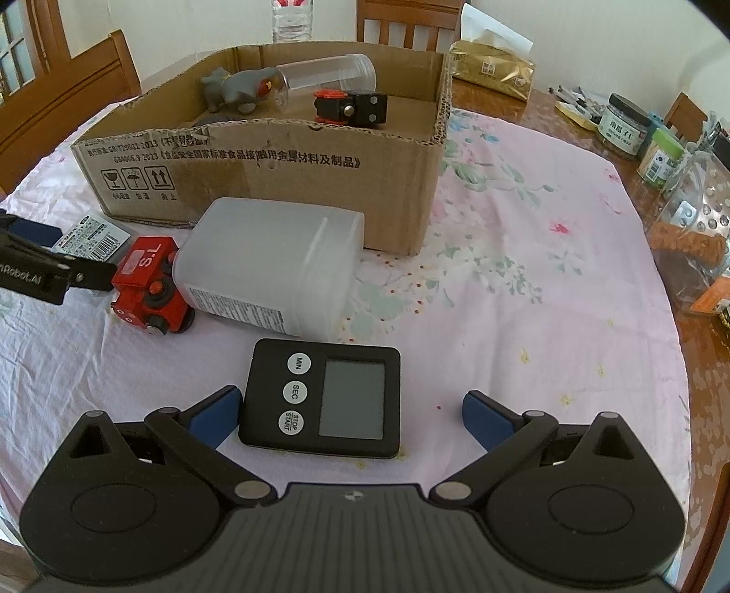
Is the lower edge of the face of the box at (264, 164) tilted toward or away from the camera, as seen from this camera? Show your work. Normal (right, down, forward): x=-0.21, y=0.78, z=-0.60
Result: Away from the camera
